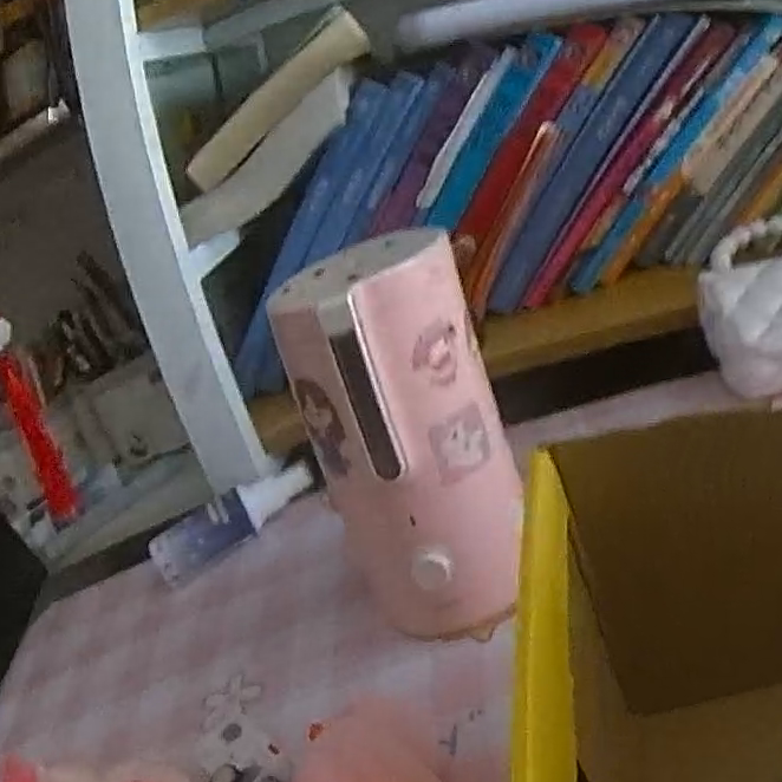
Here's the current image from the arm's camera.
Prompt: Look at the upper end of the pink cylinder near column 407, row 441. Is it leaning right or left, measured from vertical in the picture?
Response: left

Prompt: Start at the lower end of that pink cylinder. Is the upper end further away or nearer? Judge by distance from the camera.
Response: nearer

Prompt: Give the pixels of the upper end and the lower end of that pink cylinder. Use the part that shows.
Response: column 352, row 247 and column 477, row 630

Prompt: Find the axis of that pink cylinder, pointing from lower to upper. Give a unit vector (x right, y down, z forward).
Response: [-0.31, -0.89, -0.32]

